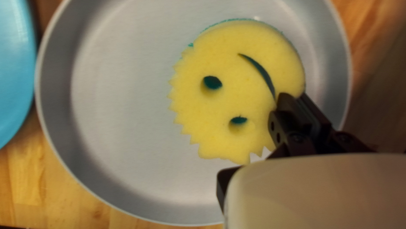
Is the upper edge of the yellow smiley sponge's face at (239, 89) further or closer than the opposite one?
closer
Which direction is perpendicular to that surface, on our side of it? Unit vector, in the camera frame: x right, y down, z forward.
(-0.06, 0.36, -0.93)
